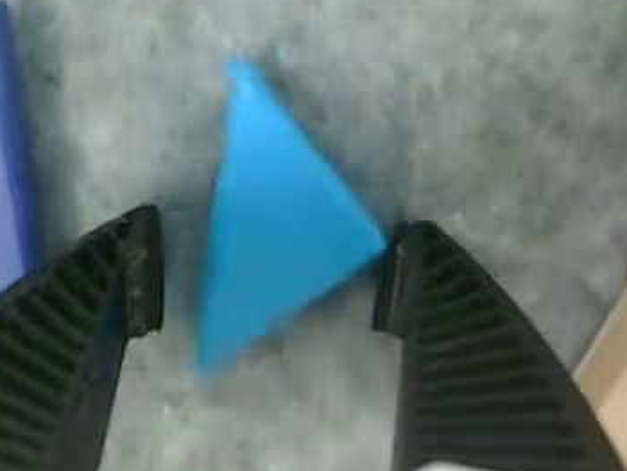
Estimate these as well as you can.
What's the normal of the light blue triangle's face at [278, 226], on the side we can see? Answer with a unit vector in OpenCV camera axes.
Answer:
[0.06, 0.40, -0.91]
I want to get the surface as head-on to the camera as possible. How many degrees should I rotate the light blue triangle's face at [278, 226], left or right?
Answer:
turn it 1 degree left
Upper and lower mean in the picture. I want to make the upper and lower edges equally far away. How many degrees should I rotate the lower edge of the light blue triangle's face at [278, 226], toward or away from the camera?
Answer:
turn it 23 degrees toward the camera
